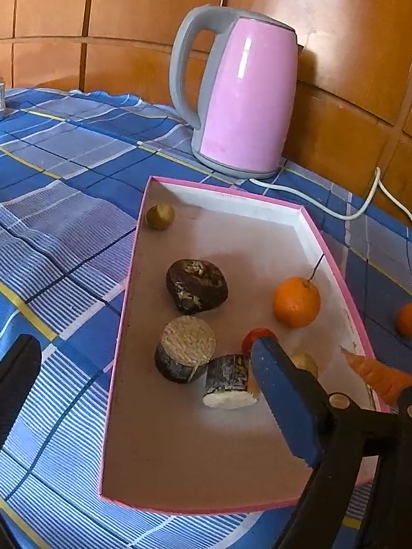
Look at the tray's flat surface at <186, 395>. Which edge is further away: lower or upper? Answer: upper
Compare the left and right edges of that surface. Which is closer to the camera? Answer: left
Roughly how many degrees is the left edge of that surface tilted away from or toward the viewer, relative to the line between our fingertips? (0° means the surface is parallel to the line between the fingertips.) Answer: 6 degrees toward
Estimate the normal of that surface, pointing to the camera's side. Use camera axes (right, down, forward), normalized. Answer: [0.25, -0.69, -0.68]
